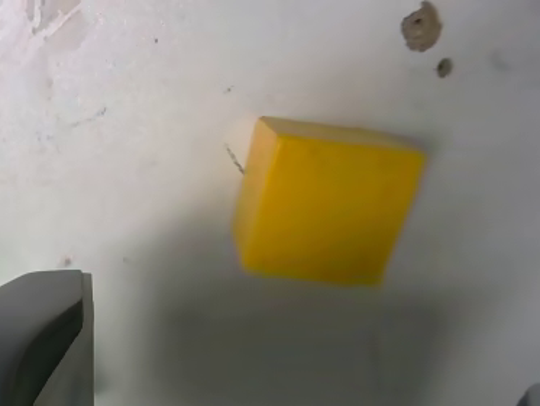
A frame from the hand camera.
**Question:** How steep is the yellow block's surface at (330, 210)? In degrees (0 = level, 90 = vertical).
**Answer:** 1°

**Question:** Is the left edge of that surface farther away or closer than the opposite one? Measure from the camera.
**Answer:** closer

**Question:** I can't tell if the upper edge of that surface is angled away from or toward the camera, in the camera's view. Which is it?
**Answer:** toward

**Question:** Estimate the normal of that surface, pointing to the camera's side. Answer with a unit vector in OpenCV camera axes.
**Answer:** x=0.17, y=0.24, z=-0.96

